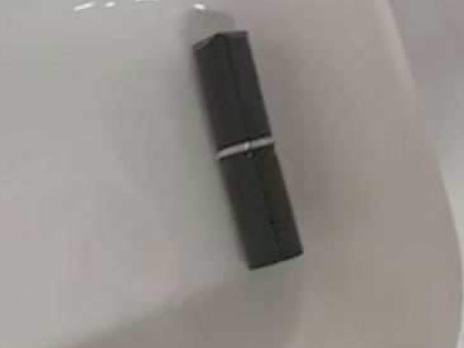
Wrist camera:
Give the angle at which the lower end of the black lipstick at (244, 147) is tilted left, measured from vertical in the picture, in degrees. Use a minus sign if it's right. -14
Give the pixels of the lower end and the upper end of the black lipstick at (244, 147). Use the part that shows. (275, 264) and (214, 31)
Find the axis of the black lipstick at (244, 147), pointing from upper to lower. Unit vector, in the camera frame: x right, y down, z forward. [0.26, 0.97, 0.01]
